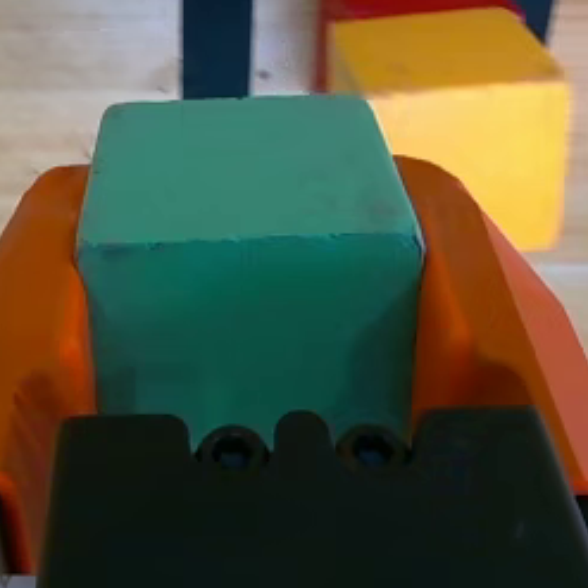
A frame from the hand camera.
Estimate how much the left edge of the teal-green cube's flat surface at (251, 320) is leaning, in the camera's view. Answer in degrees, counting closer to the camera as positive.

4

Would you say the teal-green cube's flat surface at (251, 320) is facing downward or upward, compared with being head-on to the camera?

Downward.

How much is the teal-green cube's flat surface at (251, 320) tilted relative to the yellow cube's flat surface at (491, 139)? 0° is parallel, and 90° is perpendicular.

2°.

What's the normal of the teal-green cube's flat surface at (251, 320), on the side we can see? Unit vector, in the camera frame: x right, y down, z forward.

(0.10, 0.59, -0.80)

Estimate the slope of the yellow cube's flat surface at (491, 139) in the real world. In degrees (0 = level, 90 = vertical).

1°.

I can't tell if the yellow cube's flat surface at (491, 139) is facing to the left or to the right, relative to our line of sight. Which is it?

To the right.

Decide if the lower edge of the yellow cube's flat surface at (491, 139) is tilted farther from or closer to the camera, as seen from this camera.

Farther from the camera.

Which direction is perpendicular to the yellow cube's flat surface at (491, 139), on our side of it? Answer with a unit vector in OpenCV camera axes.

(0.14, 0.58, -0.81)

